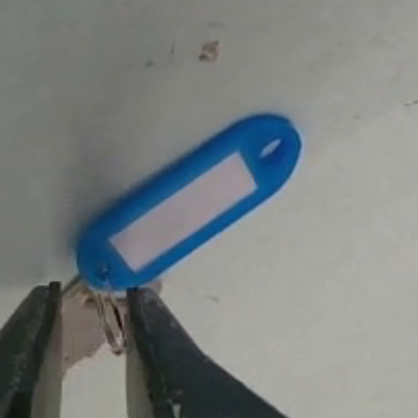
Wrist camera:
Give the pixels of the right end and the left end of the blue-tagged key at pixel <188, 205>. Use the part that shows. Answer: <295, 129> and <82, 279>
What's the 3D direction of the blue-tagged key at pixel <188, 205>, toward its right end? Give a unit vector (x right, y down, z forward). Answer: (0.82, -0.58, 0.03)
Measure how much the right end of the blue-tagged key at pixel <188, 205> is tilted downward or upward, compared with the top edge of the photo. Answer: 35 deg up
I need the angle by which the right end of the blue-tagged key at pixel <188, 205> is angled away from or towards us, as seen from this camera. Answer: 0 deg
